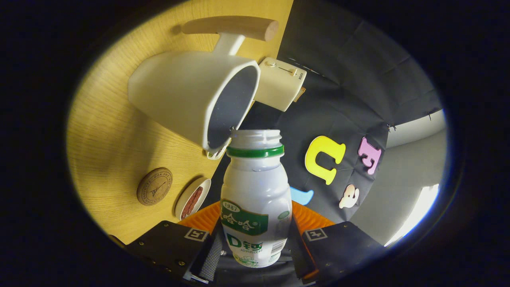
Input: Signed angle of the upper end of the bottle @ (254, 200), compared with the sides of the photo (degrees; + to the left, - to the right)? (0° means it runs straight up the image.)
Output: -2
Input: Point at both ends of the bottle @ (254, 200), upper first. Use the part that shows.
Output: (256, 129) and (252, 267)
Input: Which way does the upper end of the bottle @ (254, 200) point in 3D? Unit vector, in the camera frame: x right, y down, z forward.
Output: (0.03, -1.00, 0.03)
